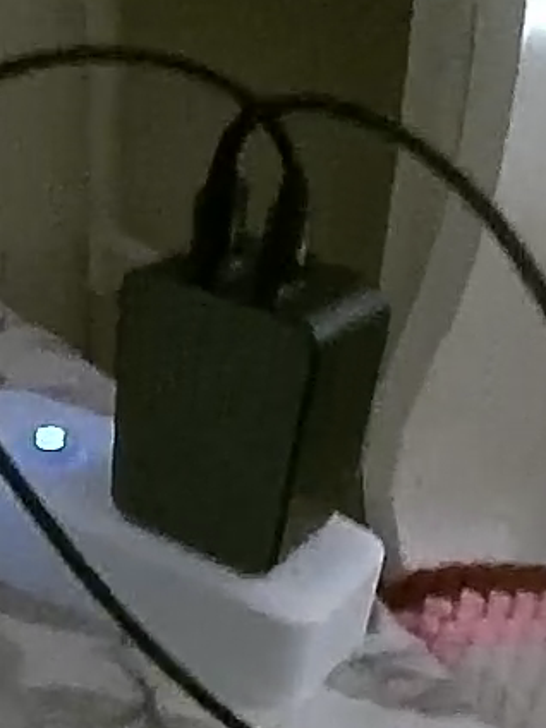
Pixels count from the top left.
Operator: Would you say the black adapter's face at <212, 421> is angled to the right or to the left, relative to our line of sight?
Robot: Left.
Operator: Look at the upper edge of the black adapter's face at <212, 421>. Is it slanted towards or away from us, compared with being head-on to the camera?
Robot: Towards.
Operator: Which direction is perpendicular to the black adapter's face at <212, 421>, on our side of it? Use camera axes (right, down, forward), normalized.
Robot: x=-0.44, y=0.33, z=-0.83
